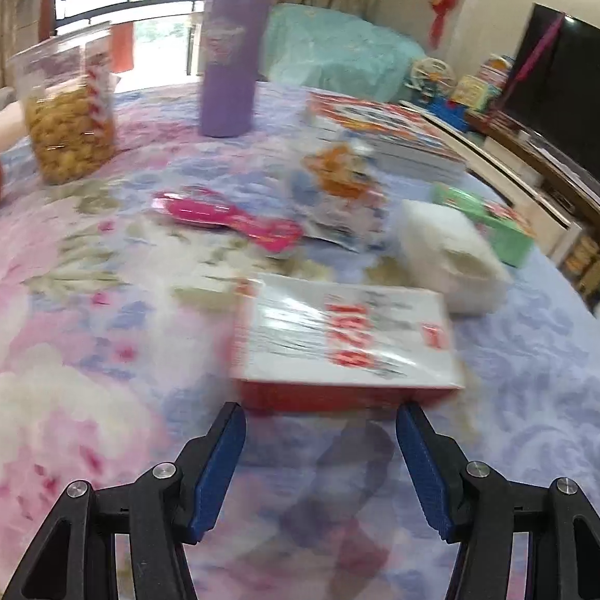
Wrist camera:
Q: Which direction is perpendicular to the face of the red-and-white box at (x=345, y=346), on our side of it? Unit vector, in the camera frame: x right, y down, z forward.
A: (0.10, -0.62, -0.77)
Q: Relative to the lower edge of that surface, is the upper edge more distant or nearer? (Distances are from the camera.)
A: More distant.
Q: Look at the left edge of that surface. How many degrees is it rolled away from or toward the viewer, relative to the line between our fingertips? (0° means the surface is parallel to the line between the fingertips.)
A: Toward the viewer by 8 degrees.
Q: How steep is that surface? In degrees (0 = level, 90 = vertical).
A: 1 degree.
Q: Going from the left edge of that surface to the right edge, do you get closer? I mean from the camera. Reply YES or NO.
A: NO
